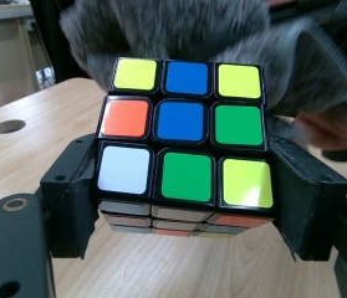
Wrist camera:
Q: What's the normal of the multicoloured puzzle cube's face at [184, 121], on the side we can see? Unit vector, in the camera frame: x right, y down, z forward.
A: x=0.01, y=-0.47, z=-0.88
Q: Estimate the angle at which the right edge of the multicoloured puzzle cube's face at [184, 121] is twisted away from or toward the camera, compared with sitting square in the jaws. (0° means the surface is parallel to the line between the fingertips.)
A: toward the camera by 4 degrees
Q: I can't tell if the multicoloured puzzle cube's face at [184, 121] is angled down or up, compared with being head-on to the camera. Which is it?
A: up
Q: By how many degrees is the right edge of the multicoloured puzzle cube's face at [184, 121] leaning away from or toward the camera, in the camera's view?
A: away from the camera by 3 degrees
